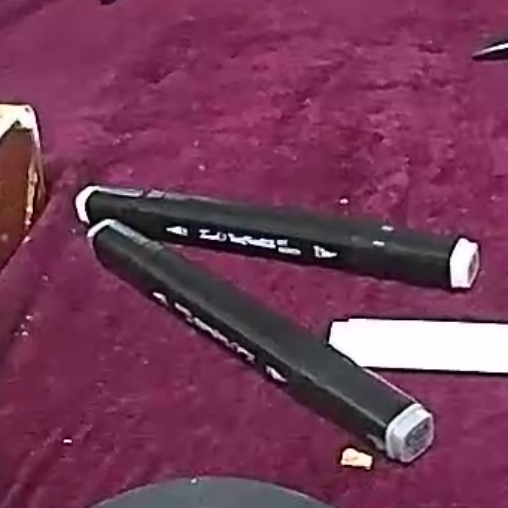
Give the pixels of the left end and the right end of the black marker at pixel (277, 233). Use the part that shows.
(75, 204) and (477, 271)
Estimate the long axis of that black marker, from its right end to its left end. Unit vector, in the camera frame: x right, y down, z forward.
[-0.87, -0.15, 0.47]
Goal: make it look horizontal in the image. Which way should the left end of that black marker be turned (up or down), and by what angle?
turn it 9 deg down
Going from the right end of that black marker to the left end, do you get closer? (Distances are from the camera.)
no
